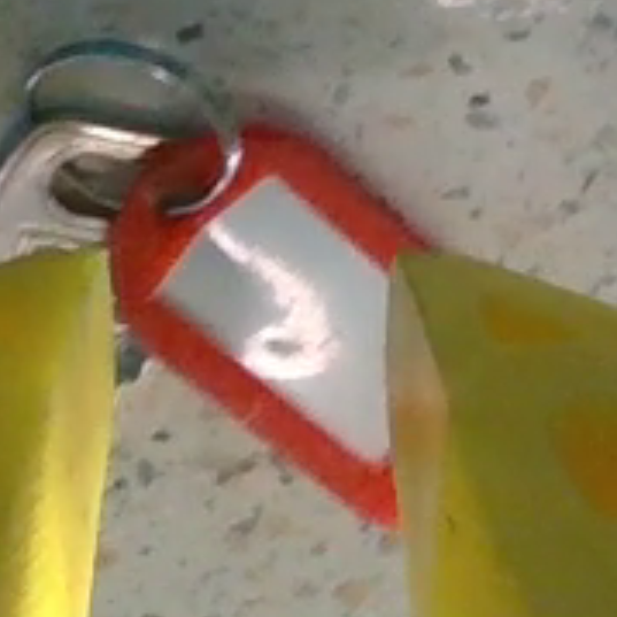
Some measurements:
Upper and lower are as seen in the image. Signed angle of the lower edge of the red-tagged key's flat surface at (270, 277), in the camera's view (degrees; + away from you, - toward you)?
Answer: 39
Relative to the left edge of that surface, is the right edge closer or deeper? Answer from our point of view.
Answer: deeper
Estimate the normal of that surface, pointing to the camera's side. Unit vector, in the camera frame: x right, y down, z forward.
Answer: (0.18, 0.63, -0.76)
